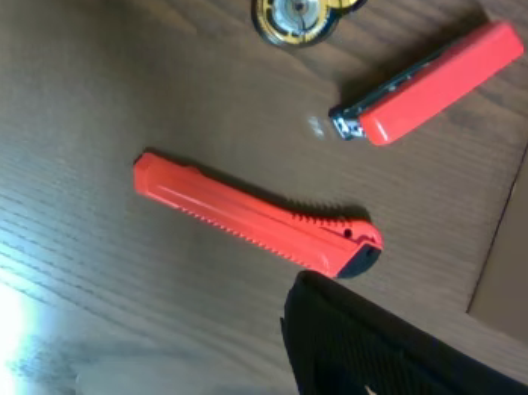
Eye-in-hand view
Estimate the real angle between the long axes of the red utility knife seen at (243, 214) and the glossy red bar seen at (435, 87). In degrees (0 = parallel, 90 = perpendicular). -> 56°.
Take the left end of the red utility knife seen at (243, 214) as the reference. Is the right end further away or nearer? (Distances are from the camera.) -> Further away.
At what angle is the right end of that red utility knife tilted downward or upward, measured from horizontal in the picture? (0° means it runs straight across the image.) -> Down by 23°.
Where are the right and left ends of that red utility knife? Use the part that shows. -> (374, 269) and (133, 168)
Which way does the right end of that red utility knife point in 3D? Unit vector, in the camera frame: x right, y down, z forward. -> (0.85, 0.36, 0.37)
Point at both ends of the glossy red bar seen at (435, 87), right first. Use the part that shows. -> (516, 29) and (367, 137)
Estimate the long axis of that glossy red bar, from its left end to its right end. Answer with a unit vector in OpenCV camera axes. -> (0.74, -0.58, 0.35)
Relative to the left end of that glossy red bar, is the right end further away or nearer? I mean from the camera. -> Further away.
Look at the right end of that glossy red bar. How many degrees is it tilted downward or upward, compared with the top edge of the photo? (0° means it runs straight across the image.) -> Up by 36°.
